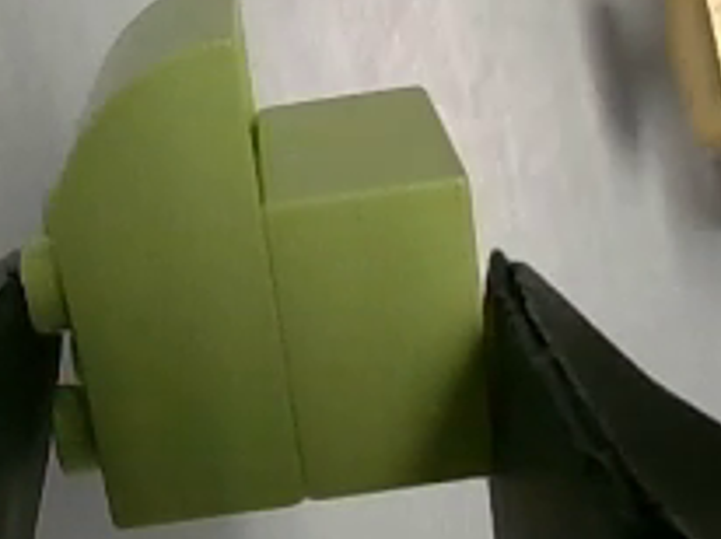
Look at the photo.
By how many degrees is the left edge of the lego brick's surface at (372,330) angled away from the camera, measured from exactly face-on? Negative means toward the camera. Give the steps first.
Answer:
Normal (right, down, forward): [0.10, 0.37, -0.92]
Result: -7
